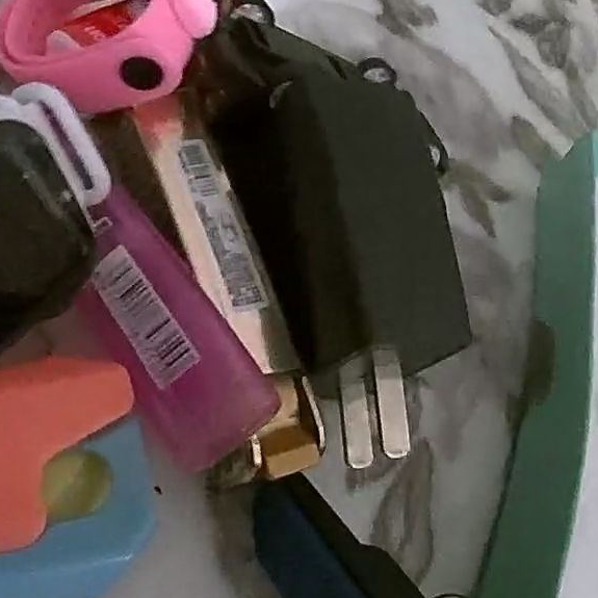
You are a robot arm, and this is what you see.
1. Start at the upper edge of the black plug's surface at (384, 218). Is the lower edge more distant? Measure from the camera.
No
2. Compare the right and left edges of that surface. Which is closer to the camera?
The left edge
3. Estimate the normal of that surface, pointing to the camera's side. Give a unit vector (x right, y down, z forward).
[0.47, -0.31, -0.82]
